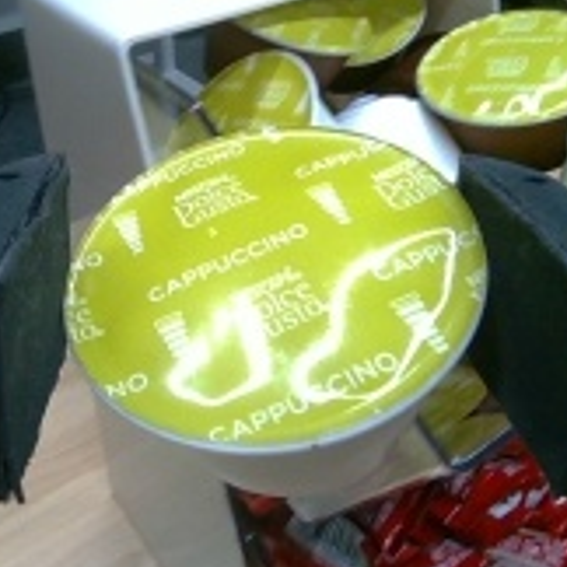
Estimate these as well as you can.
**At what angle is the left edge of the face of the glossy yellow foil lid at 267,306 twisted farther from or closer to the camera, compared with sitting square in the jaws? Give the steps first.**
Normal (right, down, forward): [-0.12, -0.58, -0.80]
Line between the fingertips: [0.99, 0.00, 0.13]
Result: farther by 13 degrees

